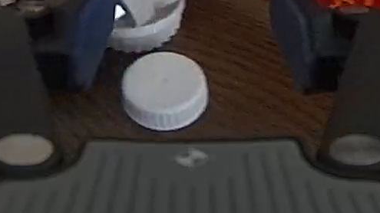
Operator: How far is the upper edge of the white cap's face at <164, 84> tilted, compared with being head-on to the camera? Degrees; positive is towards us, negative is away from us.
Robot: -35
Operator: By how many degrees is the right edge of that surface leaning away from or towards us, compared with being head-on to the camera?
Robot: 0 deg
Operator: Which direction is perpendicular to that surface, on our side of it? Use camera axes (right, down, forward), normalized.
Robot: (0.03, -0.54, -0.84)
